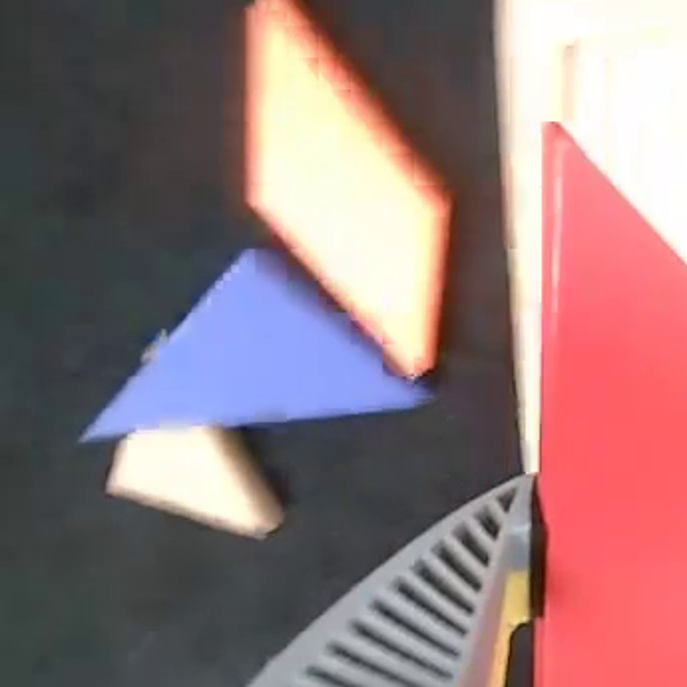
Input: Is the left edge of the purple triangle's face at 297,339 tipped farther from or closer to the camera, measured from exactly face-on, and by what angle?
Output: 10 degrees farther
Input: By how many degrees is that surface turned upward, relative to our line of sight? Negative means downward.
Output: -15
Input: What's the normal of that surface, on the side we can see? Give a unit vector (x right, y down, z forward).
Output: (-0.12, 0.27, -0.96)
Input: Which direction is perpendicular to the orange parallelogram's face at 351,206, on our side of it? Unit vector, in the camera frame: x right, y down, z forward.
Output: (-0.34, 0.31, -0.89)
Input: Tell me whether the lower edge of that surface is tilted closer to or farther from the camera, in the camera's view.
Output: Farther
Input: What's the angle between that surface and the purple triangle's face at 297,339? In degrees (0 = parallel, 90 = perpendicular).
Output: 13 degrees
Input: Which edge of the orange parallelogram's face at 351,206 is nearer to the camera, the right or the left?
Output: Right
